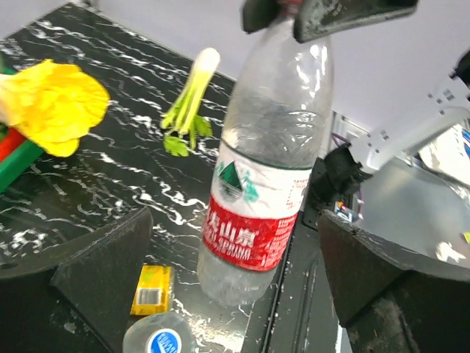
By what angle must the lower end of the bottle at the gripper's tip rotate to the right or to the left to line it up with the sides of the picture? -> Turn it right by 14 degrees.
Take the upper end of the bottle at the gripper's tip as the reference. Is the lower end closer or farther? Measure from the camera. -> Farther.
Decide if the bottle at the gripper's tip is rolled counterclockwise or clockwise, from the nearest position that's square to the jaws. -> CW.
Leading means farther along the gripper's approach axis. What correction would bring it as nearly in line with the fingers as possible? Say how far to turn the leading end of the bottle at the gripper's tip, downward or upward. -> Turn it down by 59 degrees.
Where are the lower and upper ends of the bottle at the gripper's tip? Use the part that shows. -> column 229, row 306 and column 306, row 1
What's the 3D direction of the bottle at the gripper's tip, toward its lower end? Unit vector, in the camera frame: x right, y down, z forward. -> x=-0.21, y=0.93, z=0.30
